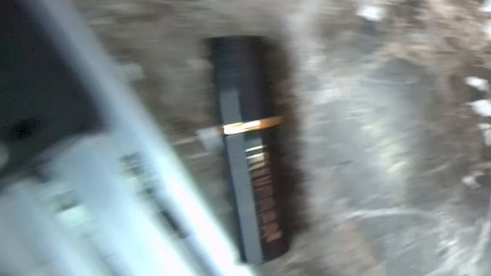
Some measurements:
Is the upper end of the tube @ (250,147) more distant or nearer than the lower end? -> Nearer.
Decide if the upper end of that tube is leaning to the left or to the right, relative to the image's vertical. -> To the left.
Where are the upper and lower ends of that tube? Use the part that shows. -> (233,36) and (268,260)
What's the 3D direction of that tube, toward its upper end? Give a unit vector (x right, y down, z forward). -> (-0.17, -0.98, -0.14)
